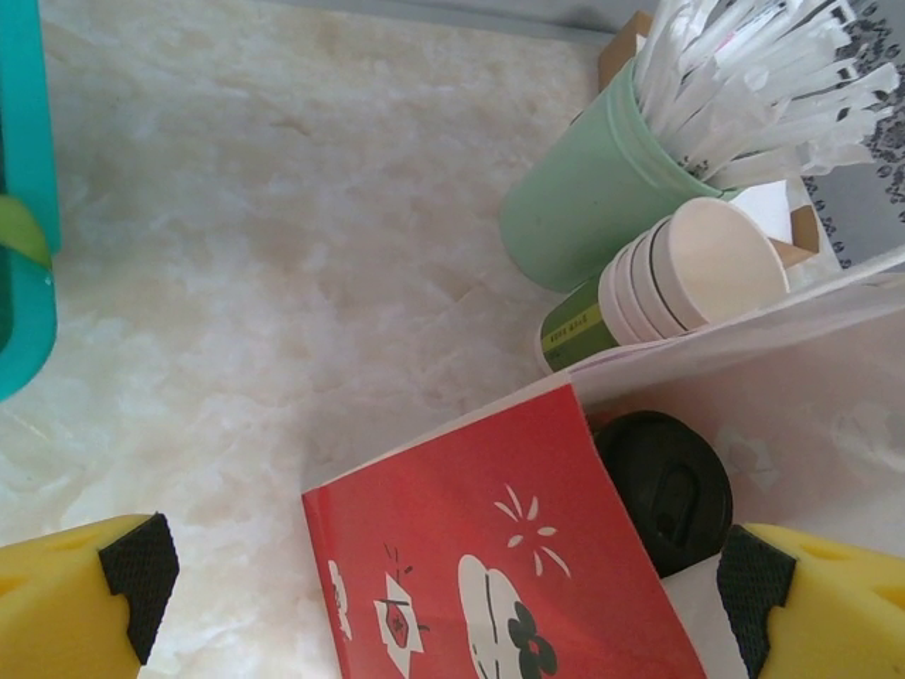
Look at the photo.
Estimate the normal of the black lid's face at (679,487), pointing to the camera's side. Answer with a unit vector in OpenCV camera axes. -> x=0.39, y=-0.37, z=-0.85
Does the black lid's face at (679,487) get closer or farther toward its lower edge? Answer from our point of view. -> closer
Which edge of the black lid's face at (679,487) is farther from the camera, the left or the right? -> the right edge
